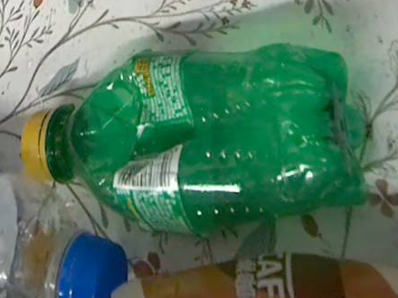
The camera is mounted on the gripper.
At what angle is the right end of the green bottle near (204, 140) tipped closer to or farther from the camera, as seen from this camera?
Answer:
Closer by 29 deg.
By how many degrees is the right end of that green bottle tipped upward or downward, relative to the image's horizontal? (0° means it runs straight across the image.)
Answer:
Up by 5 deg.
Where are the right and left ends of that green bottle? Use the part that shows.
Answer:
(366, 127) and (48, 152)
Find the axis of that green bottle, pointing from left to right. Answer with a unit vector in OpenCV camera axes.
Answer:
(0.88, -0.07, -0.47)
